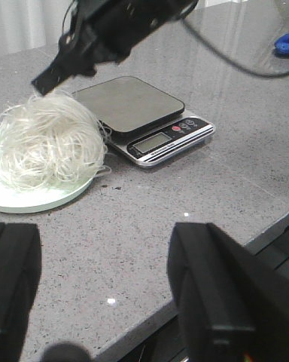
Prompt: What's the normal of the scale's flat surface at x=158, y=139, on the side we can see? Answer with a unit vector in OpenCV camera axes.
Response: [0.14, -0.71, -0.69]

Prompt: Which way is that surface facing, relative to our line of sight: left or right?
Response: Right.

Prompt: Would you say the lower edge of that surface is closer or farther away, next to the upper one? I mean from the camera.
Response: Closer.

